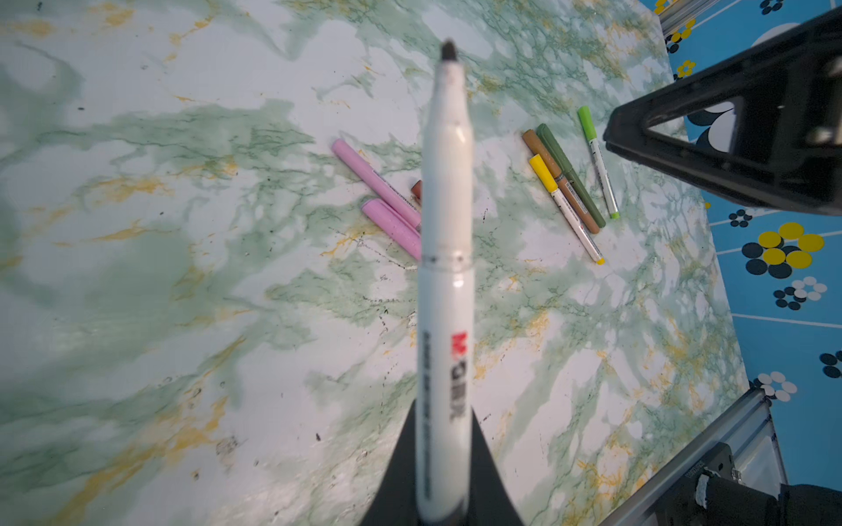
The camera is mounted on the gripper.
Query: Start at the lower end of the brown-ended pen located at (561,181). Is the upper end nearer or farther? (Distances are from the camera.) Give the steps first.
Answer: Ends: upper (527,130); lower (596,233)
Axis, lower to upper (right, down, forward): (-0.67, -0.70, -0.26)
Result: nearer
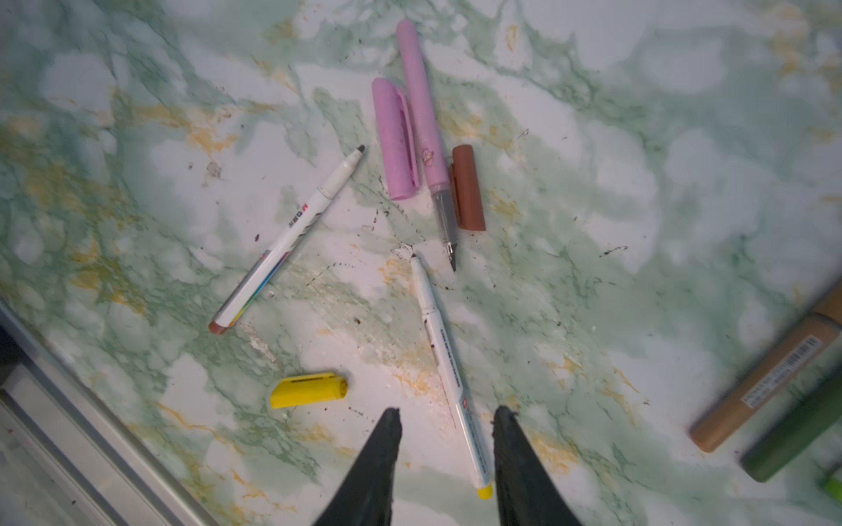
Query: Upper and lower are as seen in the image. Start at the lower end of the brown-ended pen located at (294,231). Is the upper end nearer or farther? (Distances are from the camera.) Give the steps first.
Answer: Ends: upper (362,145); lower (214,333)
Axis, lower to upper (right, down, forward): (0.66, -0.73, -0.16)
Result: nearer
